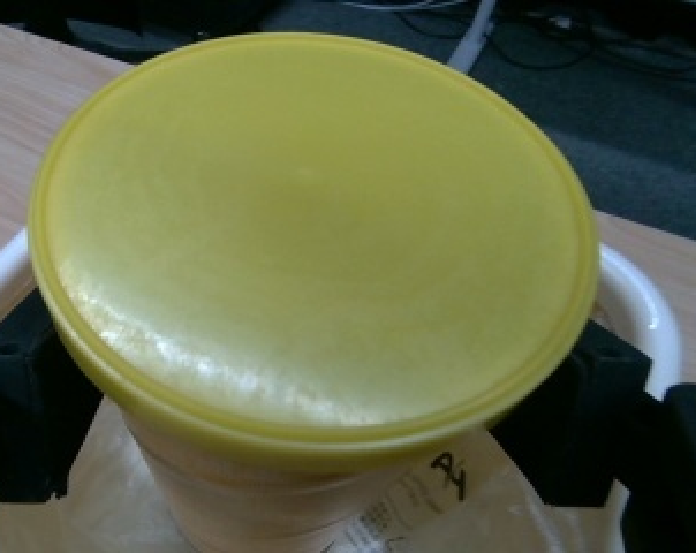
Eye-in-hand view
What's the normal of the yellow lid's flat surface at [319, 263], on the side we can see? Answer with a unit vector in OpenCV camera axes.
[0.19, -0.56, -0.81]
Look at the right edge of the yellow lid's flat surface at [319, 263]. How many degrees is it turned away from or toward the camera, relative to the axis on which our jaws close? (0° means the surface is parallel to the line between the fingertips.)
0°
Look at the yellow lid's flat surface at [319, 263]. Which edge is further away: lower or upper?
upper
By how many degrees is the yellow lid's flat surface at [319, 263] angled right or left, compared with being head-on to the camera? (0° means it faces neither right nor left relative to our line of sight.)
10° right
